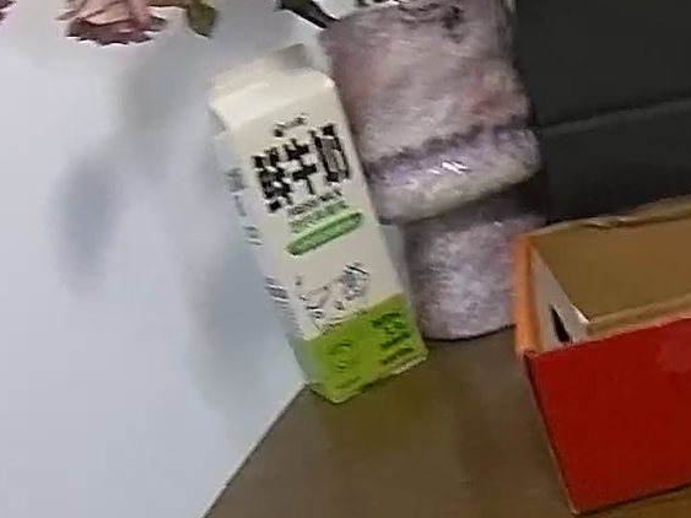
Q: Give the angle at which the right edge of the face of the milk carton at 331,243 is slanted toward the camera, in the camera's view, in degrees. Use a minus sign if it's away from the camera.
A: -15
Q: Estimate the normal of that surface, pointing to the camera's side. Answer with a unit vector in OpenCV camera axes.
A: [0.27, 0.04, -0.96]
